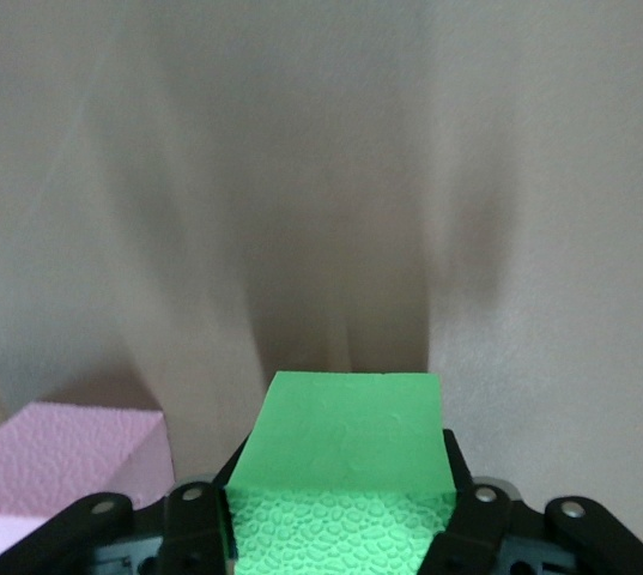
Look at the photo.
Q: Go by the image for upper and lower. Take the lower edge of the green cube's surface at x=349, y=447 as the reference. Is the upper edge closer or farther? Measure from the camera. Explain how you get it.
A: Normal (right, down, forward): (-0.05, -0.91, -0.41)
Result: Farther.
